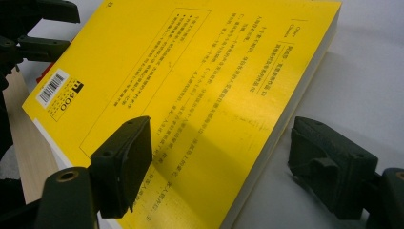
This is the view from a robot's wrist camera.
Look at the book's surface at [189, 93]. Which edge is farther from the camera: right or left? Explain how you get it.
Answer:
Normal (right, down, forward): [-0.39, -0.35, -0.85]
Result: left
